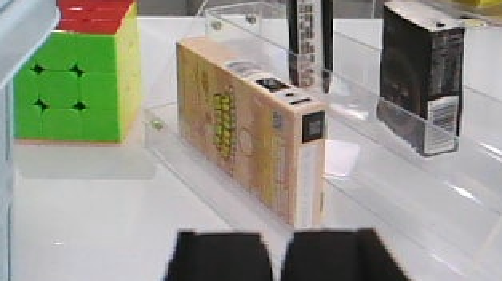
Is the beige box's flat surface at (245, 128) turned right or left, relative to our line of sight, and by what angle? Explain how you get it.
Normal (right, down, forward): x=-0.85, y=0.25, z=-0.47
Result: 62° left

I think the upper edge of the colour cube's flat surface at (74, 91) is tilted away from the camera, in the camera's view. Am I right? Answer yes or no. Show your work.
Normal (right, down, forward): x=-0.01, y=0.47, z=-0.88
Result: No

